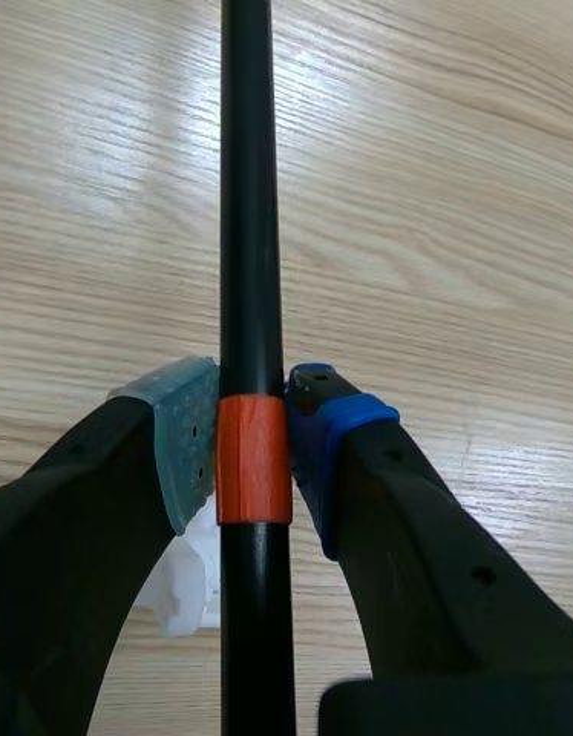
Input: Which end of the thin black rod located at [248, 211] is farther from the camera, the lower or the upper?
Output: the upper end
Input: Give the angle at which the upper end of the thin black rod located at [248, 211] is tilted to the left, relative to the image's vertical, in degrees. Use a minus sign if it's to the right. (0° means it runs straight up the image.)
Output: 0
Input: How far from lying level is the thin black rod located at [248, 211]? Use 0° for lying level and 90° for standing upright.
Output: 14°
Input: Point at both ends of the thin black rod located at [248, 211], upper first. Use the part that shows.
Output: [247, 0] and [249, 395]
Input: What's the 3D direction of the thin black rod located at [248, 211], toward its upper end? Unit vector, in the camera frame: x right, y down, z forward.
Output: x=-0.02, y=-0.97, z=0.23
